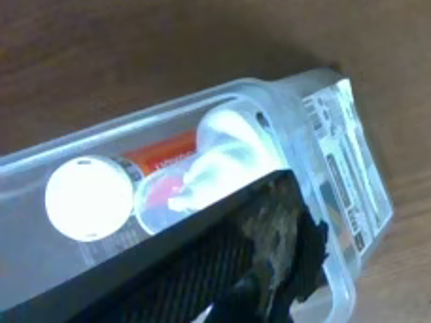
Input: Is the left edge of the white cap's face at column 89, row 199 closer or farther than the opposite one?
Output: Farther.
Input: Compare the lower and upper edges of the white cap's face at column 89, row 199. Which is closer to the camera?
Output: The upper edge.
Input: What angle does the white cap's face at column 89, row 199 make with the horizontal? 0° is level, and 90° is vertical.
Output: 2 degrees.
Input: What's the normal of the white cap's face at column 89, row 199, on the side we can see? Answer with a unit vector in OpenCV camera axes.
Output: [-0.53, 0.26, -0.80]
